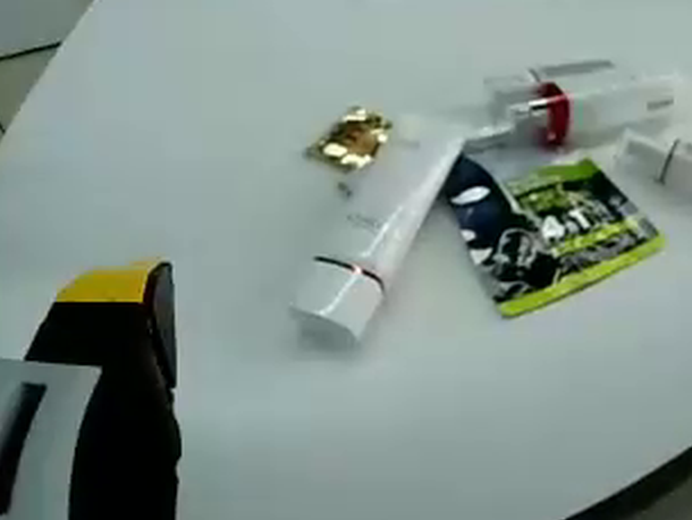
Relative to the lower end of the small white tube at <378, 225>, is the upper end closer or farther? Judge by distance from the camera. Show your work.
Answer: Ends: upper <437, 113>; lower <318, 335>
Axis, lower to upper (right, down, forward): (0.42, -0.75, 0.52)
Result: farther
